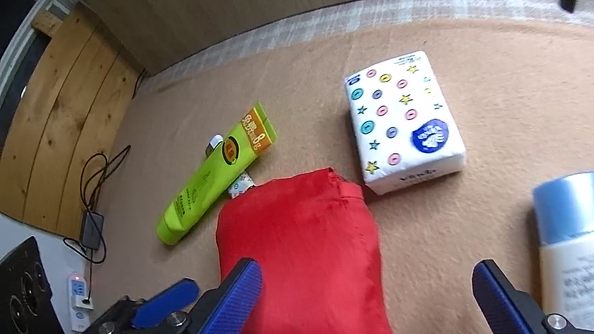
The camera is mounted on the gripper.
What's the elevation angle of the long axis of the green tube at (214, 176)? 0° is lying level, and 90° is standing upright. 0 deg
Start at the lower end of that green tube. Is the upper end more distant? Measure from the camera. no
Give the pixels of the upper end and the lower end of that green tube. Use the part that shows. (271, 115) and (163, 241)
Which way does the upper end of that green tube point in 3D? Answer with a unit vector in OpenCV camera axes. (0.71, -0.67, -0.23)
